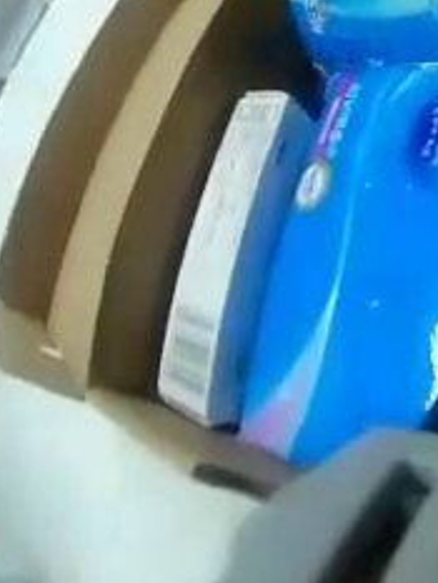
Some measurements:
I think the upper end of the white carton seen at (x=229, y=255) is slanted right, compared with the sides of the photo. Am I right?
Yes
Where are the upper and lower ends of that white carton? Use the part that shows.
(x=285, y=94) and (x=195, y=421)
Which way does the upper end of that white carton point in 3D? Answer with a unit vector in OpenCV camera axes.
[0.31, -0.95, 0.07]
